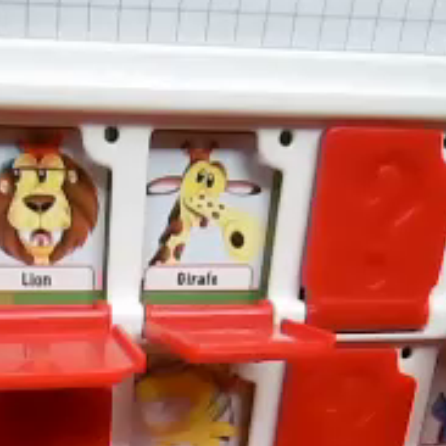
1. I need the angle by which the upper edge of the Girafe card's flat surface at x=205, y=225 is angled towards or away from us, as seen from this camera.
7° towards.
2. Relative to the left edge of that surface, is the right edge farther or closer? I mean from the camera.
Farther.
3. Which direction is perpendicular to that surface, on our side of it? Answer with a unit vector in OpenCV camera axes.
[0.32, 0.12, -0.94]
